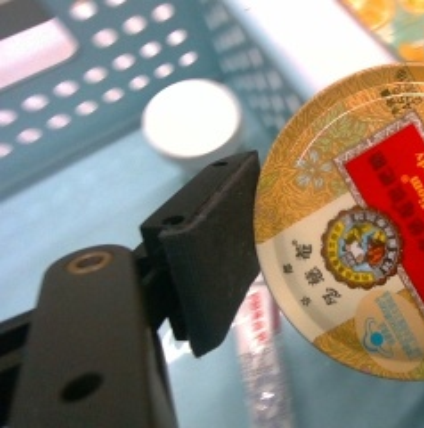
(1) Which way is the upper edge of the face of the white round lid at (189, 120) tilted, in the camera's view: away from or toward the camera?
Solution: Away.
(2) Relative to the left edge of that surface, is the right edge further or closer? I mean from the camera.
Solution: Closer.
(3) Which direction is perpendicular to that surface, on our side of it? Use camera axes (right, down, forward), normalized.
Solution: [-0.27, -0.33, -0.90]
